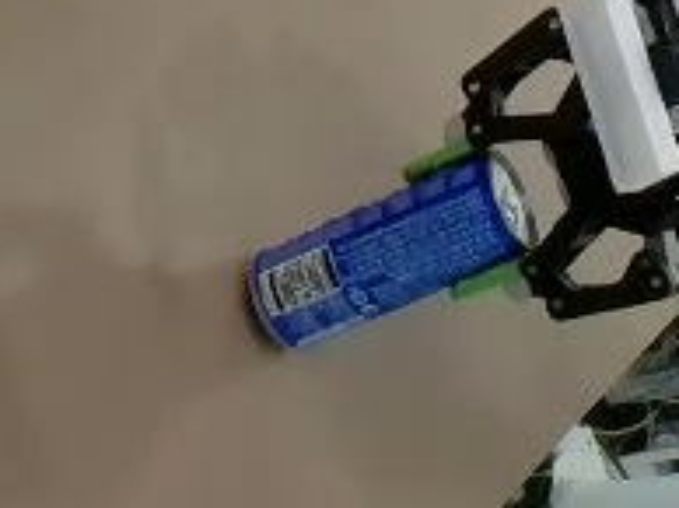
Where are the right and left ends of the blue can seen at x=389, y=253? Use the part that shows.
x=524, y=196 and x=255, y=312
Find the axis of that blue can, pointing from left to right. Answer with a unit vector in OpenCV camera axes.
(0.84, -0.36, -0.40)
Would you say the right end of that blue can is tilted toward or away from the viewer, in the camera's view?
Toward
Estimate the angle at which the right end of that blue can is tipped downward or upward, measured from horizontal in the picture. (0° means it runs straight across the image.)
Up by 23°
